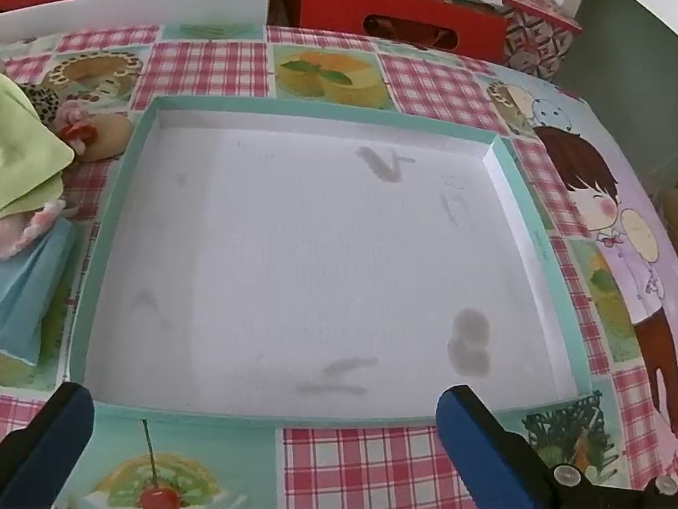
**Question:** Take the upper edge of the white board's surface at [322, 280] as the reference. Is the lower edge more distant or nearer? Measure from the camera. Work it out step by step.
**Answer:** Normal (right, down, forward): (0.21, -0.56, -0.80)
Result: nearer

